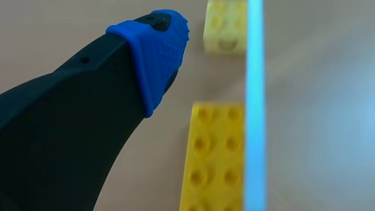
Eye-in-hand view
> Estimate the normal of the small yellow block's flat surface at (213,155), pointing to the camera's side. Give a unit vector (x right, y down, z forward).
[-0.11, -0.42, -0.90]
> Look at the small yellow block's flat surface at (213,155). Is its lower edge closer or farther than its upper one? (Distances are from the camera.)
Closer.
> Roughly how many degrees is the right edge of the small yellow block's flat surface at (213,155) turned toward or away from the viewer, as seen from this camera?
Toward by 3°.
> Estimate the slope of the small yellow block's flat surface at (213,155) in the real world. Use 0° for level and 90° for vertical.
2°.
